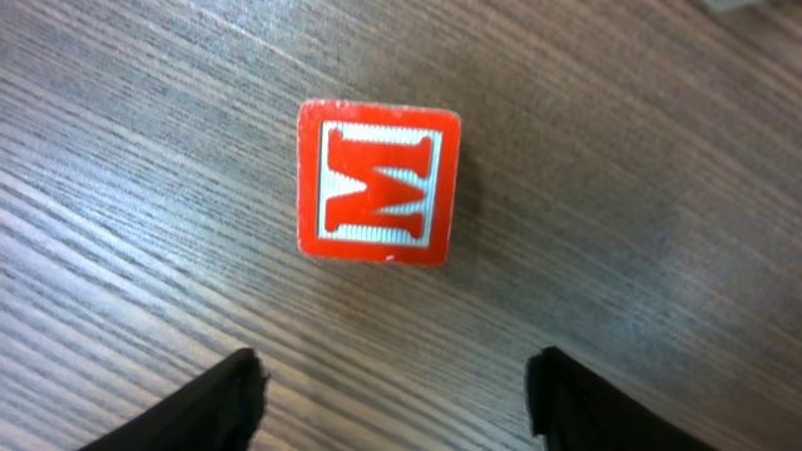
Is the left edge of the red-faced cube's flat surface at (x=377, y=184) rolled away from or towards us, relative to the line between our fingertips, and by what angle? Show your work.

Normal (right, down, forward): x=-0.01, y=0.28, z=-0.96
Line between the fingertips: x=1.00, y=0.01, z=0.00
Result: 0 degrees.

